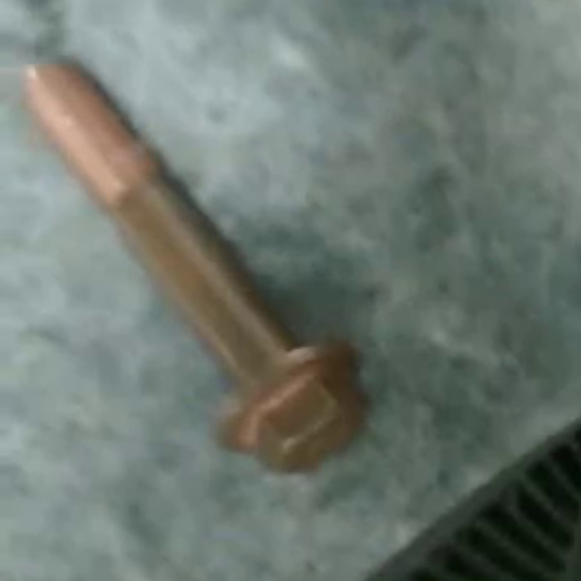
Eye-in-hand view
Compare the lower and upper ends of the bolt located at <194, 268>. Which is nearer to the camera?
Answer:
The lower end.
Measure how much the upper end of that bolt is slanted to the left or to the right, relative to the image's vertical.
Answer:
To the left by 37 degrees.
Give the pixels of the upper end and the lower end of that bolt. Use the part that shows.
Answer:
<40, 59> and <334, 454>
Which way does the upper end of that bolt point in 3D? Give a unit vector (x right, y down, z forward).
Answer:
x=-0.51, y=-0.72, z=0.47
